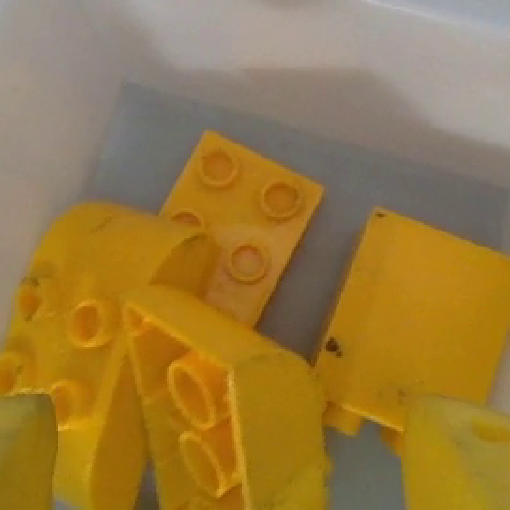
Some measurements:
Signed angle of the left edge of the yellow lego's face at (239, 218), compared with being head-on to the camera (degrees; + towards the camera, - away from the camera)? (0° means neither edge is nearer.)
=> 1
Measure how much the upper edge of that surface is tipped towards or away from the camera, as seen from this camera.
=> 10° away from the camera
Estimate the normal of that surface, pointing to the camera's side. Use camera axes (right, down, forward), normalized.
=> (0.04, -0.13, -0.99)
